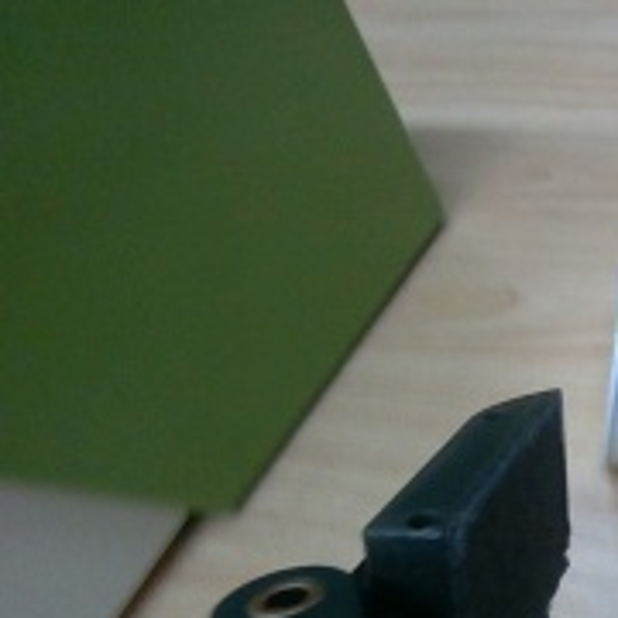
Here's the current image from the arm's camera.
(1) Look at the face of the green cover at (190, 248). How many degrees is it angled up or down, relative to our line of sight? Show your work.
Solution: Normal (right, down, forward): [0.73, 0.04, -0.68]
Result: 0°
